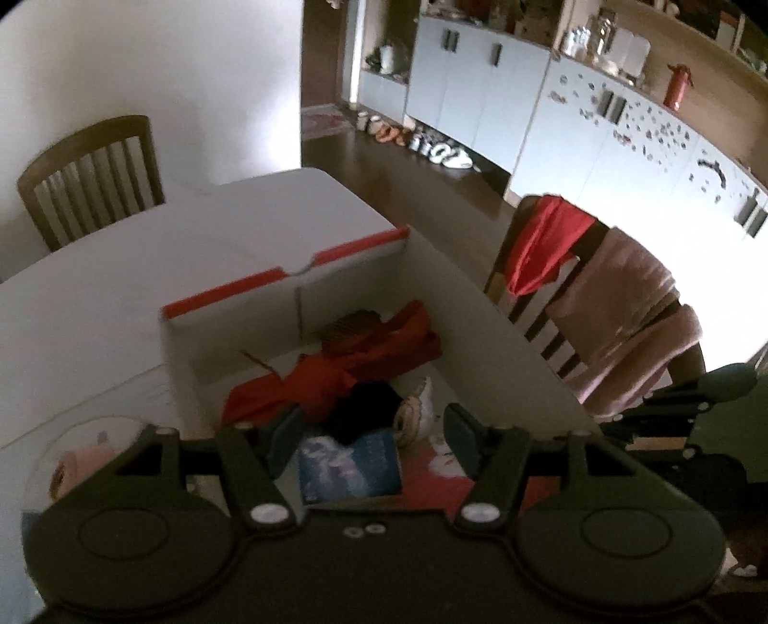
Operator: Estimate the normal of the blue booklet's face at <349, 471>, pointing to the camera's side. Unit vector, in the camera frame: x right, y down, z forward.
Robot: x=0.14, y=-0.61, z=-0.78
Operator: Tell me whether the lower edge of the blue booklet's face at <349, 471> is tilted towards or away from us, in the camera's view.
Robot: towards us
